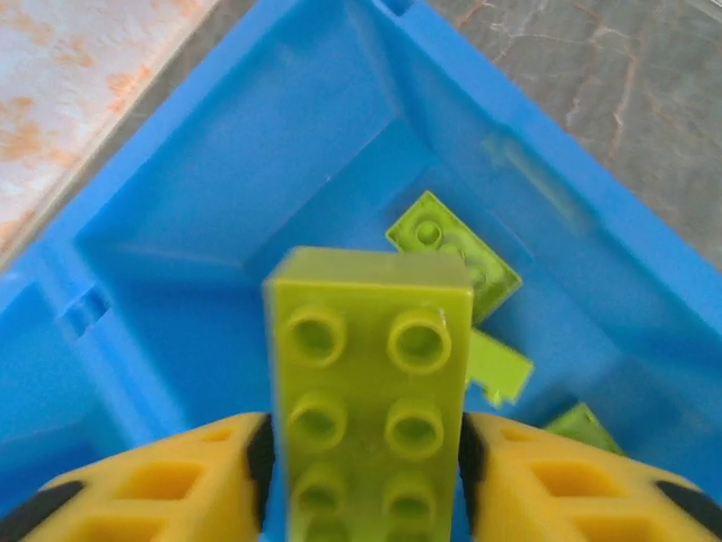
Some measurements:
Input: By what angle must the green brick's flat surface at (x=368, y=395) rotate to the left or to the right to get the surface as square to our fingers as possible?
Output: Turn it 4° to the right
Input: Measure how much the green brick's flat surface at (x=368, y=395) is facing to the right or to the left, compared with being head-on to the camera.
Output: 4° to the left
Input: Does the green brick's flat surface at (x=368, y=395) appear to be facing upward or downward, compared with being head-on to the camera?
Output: Downward
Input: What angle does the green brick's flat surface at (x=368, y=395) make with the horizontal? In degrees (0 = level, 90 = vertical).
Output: 23°
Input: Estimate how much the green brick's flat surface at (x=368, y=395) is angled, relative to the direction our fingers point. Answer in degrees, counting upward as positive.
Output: 11
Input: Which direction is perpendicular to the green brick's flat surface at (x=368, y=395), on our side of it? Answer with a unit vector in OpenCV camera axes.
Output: x=-0.08, y=0.27, z=-0.96
